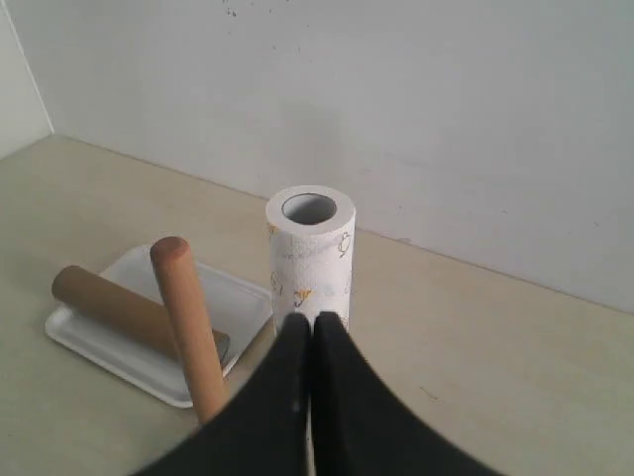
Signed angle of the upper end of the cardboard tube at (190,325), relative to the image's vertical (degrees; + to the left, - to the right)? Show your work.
Ends: upper (165,237); lower (215,418)
Result: 16
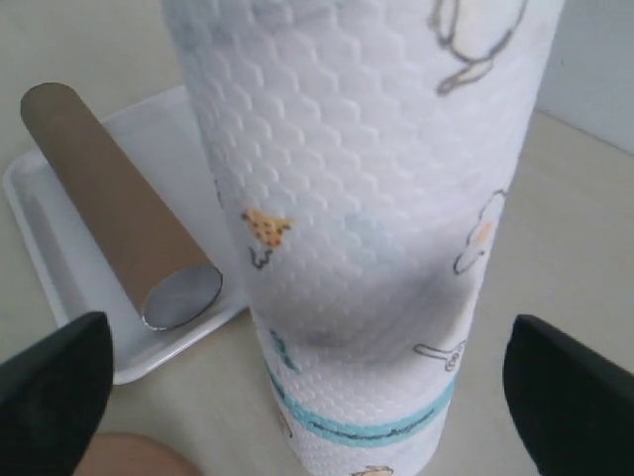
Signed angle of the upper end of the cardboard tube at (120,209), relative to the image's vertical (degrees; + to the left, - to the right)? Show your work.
Ends: upper (41,84); lower (190,320)
Result: 32
